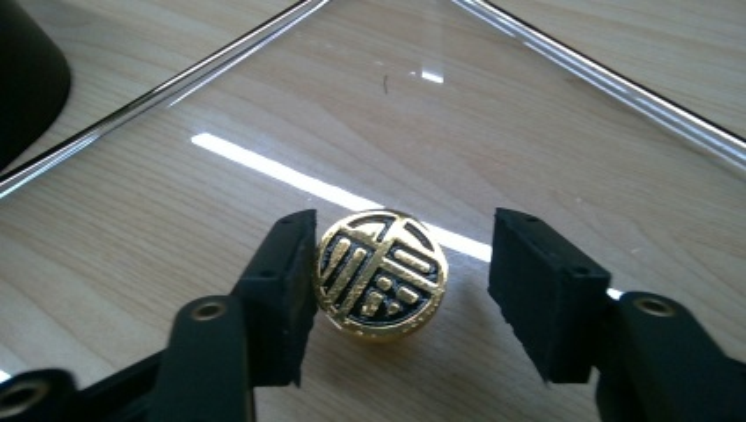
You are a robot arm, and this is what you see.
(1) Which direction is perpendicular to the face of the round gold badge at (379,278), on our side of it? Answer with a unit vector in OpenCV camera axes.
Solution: [-0.05, -0.42, -0.91]
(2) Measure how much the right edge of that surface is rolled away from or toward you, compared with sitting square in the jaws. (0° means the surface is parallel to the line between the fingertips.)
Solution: Toward me by 3 deg
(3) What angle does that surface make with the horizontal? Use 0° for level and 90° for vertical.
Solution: 3 deg
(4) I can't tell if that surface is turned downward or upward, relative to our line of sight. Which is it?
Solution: Upward
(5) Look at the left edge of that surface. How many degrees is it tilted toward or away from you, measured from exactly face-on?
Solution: Away from me by 2 deg
